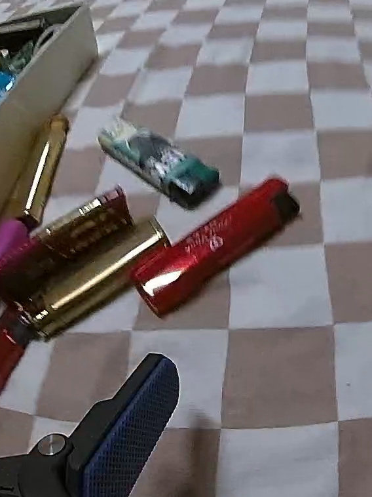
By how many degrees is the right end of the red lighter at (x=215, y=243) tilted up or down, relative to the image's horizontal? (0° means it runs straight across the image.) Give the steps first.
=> Ends: right (x=290, y=189); left (x=143, y=299)
Result: Up by 37 degrees
